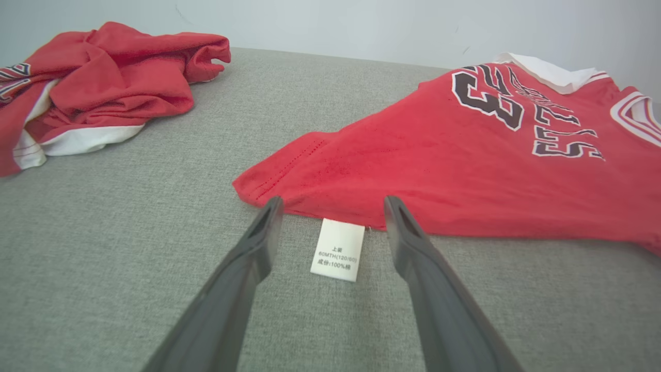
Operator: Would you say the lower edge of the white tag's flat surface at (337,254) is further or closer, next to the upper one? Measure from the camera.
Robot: Closer
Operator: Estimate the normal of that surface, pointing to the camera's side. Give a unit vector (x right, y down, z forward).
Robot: (0.06, -0.60, -0.79)
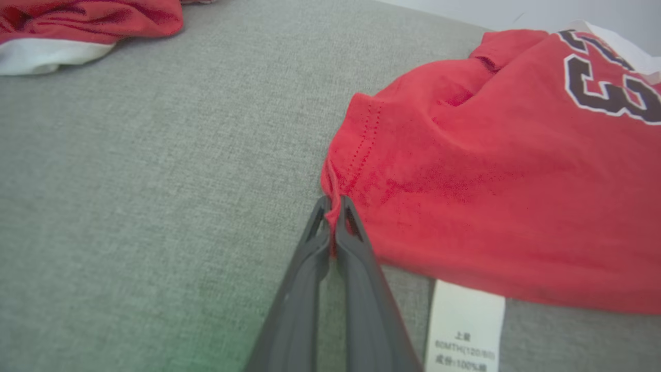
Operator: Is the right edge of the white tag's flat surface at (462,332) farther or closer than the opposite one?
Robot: Farther
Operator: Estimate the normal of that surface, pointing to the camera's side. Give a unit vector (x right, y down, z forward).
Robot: (0.09, -0.49, -0.87)
